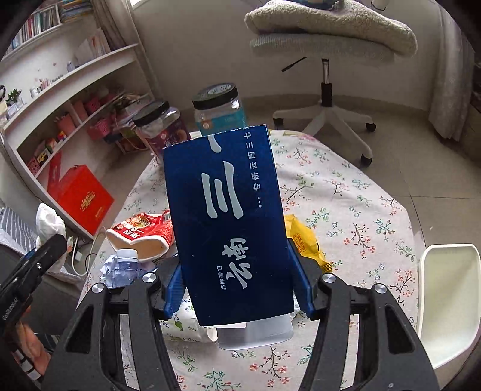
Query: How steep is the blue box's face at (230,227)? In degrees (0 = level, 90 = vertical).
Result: 44°.
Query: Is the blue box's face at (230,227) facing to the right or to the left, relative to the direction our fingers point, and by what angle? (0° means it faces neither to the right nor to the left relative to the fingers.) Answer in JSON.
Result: {"direction": "right", "degrees": 2}
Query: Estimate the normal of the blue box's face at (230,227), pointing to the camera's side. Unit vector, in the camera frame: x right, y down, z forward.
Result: [0.04, 0.02, -1.00]
